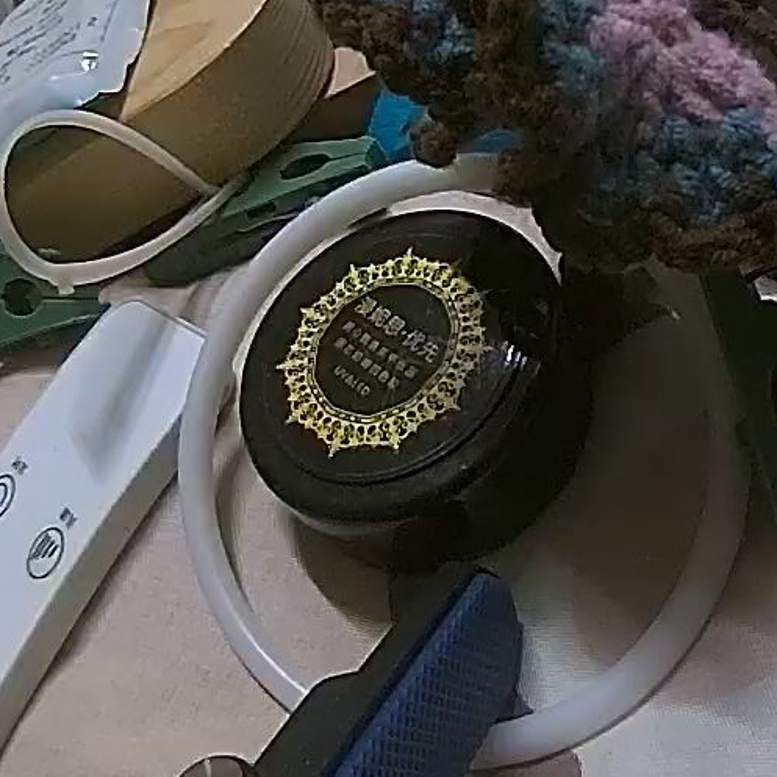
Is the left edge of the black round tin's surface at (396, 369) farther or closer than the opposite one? farther
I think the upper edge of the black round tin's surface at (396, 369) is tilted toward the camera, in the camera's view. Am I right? no
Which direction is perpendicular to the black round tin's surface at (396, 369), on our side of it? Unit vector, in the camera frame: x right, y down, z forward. [-0.39, -0.53, -0.75]
